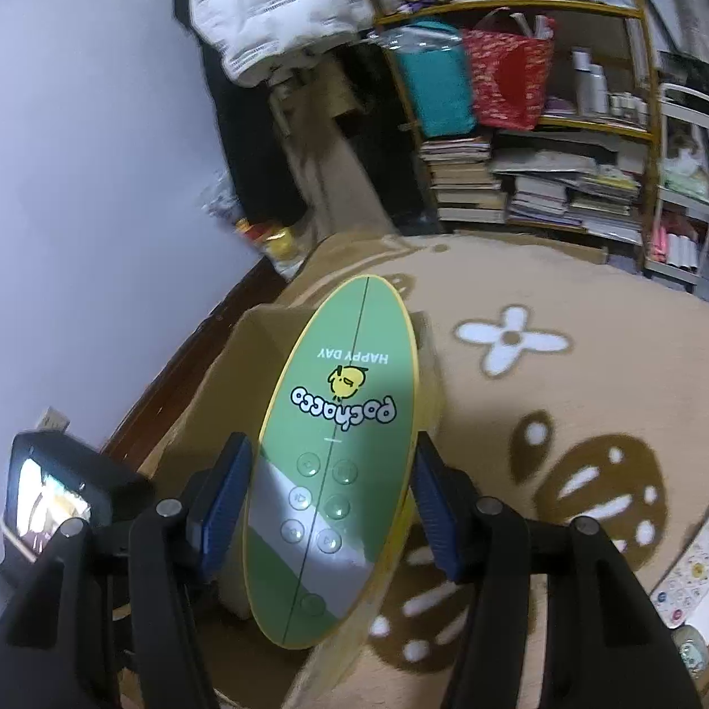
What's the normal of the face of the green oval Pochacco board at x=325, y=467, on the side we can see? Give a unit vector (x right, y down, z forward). x=-0.13, y=-0.39, z=-0.91
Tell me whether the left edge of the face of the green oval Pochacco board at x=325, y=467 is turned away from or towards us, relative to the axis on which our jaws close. away
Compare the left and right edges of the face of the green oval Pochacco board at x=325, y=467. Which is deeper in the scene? left
